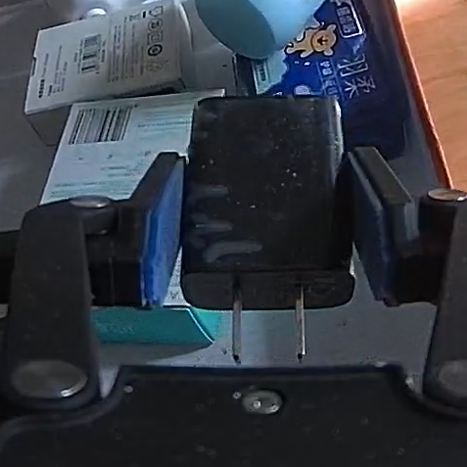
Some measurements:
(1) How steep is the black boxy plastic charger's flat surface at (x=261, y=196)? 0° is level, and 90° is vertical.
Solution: 11 degrees.
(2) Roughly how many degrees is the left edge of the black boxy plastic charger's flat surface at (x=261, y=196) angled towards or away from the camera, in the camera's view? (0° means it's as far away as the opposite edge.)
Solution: 3 degrees away from the camera.
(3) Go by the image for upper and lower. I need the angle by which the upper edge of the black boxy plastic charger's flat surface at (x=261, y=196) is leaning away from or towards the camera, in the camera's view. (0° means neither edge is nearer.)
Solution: 29 degrees away from the camera.
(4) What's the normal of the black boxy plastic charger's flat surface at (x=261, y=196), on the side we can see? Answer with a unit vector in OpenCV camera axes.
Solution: (-0.08, -0.44, -0.89)
